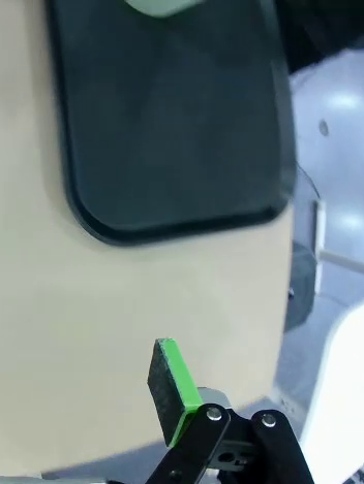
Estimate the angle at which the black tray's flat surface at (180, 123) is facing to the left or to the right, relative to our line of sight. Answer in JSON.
{"direction": "right", "degrees": 32}
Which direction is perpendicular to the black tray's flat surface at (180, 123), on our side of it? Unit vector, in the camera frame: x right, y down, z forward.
[0.53, 0.20, -0.82]
